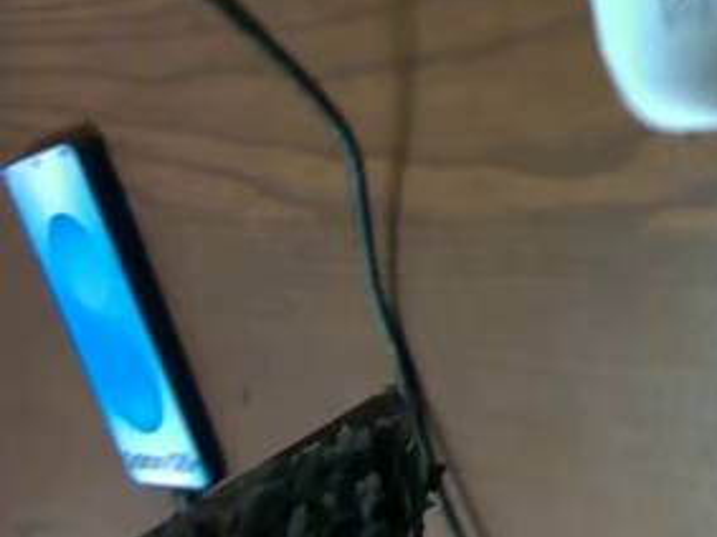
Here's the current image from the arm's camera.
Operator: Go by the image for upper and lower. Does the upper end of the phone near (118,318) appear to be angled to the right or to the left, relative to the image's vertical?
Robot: To the left.
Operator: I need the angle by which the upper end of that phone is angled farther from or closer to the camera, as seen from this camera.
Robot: 9 degrees closer to the camera.
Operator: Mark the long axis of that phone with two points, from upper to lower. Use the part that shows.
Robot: (53,135) and (182,498)
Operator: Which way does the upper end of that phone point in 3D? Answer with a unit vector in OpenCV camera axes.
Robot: x=-0.28, y=-0.94, z=-0.18
